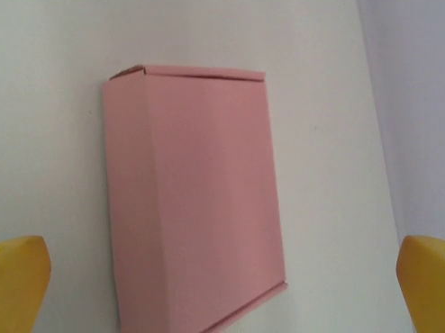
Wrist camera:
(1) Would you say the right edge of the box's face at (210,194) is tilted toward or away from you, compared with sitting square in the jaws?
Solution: away from me
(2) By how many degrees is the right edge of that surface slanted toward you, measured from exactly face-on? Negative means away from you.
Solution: -44
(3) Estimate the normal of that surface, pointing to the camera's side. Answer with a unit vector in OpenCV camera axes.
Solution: (0.72, -0.02, -0.70)
